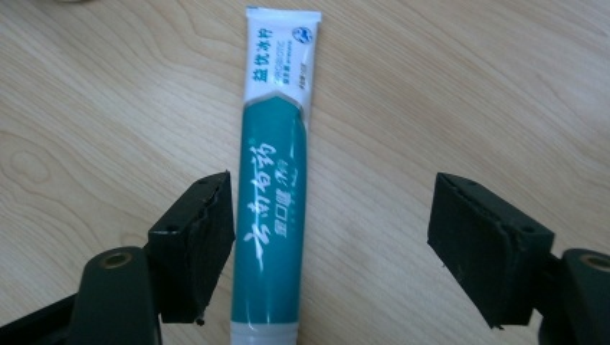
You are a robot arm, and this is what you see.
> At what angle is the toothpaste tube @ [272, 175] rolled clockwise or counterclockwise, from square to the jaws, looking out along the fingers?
Clockwise by 1°.
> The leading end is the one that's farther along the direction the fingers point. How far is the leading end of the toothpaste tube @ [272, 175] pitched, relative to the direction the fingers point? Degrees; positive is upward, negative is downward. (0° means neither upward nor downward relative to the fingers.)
53
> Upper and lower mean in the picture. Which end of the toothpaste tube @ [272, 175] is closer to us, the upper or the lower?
The lower end.
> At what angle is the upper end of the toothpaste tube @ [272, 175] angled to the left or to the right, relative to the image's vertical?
To the right by 3°.
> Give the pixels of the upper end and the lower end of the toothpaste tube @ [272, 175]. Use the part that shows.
[282, 8] and [263, 344]
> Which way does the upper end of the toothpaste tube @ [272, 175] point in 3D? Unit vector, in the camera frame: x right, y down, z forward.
(0.02, -0.94, 0.33)
